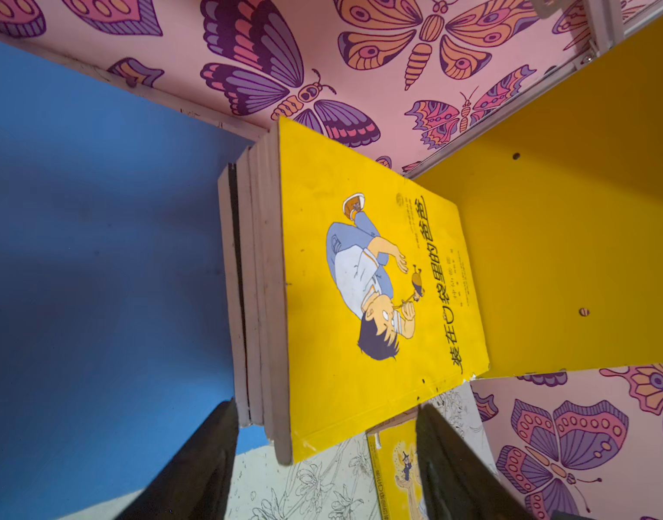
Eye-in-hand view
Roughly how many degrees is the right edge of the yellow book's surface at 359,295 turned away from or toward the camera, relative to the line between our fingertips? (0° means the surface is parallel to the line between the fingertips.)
away from the camera by 42 degrees
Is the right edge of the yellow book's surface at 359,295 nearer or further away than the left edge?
further away
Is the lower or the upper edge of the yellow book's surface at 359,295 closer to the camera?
the lower edge
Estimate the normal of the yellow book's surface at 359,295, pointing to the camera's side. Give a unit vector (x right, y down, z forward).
[0.69, -0.20, -0.70]
